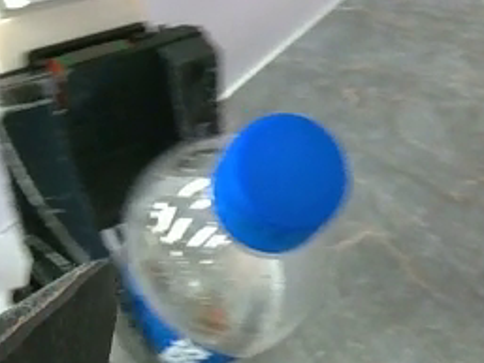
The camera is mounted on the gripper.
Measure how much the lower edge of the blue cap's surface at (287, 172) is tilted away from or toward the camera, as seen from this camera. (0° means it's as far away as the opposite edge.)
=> 17 degrees toward
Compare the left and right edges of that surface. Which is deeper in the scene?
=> right
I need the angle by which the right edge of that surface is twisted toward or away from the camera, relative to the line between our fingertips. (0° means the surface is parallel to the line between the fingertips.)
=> 18 degrees away
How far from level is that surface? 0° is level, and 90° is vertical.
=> 52 degrees
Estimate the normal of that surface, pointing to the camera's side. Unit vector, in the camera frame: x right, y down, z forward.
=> x=0.20, y=-0.28, z=-0.94
